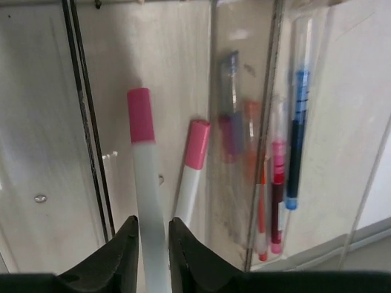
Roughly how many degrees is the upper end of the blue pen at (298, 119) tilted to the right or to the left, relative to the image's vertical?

right by 5°

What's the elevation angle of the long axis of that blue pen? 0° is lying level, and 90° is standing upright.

3°

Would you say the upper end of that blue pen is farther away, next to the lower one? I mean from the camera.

no

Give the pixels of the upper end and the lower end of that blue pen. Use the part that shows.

(307, 16) and (290, 209)

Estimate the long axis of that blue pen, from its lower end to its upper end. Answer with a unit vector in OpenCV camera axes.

x=-0.08, y=-0.92, z=-0.37

